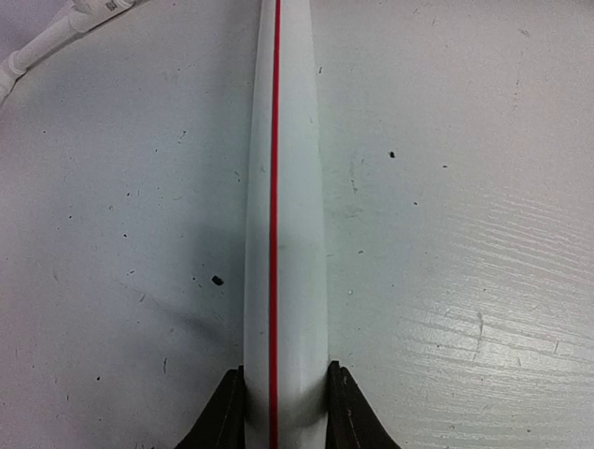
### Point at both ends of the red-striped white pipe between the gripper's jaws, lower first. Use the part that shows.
column 287, row 448 and column 283, row 0

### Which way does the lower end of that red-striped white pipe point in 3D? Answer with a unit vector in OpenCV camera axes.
[0.02, 0.93, -0.36]

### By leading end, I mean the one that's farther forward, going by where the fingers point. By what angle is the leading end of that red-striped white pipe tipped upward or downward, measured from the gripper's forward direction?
43 degrees up

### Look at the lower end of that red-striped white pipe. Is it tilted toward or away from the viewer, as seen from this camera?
toward

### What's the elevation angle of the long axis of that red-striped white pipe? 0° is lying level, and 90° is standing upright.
3 degrees

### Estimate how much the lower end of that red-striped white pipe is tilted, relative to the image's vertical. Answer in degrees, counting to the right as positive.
1

